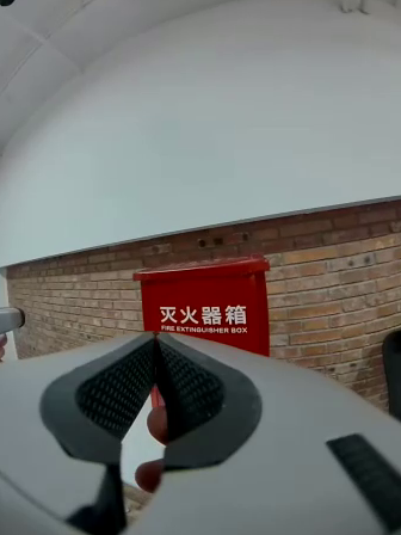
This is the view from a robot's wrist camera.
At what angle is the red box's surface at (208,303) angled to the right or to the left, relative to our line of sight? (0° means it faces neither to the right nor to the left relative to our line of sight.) left by 11°
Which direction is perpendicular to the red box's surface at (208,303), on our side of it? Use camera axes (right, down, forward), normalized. (-0.23, 0.06, -0.97)
